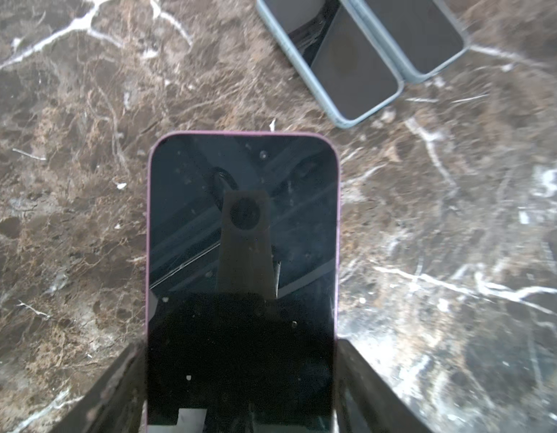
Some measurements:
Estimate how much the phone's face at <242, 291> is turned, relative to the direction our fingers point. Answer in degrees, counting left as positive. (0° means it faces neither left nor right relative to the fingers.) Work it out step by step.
Normal (right, down, forward): (0.14, -0.02, -0.99)
Fingers: (-0.16, -0.45, 0.88)
Result: 2
